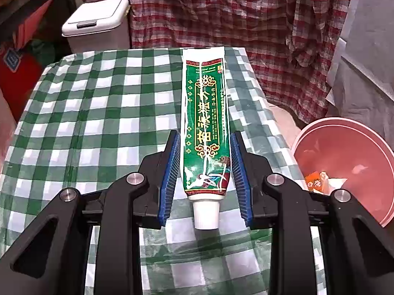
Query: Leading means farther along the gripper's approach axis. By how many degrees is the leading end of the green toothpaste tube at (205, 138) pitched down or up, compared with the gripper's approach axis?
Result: 44 degrees up.
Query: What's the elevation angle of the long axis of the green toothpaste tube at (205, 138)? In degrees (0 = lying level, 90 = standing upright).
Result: 19 degrees.
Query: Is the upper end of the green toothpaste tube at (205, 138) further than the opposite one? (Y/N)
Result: Y
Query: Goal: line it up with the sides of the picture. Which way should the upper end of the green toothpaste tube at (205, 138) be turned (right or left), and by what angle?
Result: Turn it 1 degree right.
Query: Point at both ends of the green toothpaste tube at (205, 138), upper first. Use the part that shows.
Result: (203, 47) and (206, 229)
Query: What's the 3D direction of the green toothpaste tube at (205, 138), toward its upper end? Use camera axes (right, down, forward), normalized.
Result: (0.00, -0.97, 0.24)
